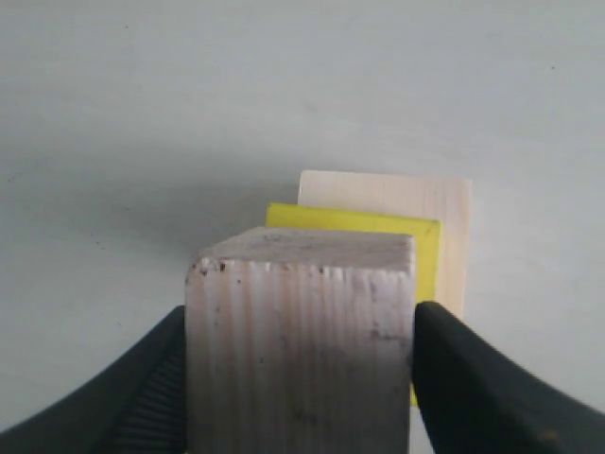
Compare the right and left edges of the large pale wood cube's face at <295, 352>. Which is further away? The left edge
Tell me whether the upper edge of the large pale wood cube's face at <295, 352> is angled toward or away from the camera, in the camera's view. Toward the camera
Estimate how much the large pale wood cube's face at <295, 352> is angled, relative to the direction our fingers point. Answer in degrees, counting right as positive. -11
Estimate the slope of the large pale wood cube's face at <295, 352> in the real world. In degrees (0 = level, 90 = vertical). 12 degrees
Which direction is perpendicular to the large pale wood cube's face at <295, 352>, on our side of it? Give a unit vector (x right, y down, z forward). x=-0.16, y=0.13, z=-0.98
